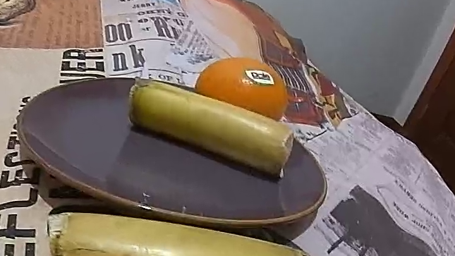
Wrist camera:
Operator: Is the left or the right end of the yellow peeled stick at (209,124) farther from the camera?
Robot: The left end.
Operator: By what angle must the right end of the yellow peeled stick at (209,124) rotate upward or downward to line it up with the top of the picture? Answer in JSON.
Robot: {"turn": "up", "degrees": 21}
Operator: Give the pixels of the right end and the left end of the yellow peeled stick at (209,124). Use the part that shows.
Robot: (288,158) and (129,97)
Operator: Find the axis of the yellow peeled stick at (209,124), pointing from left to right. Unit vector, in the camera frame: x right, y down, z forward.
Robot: [0.92, 0.37, -0.14]
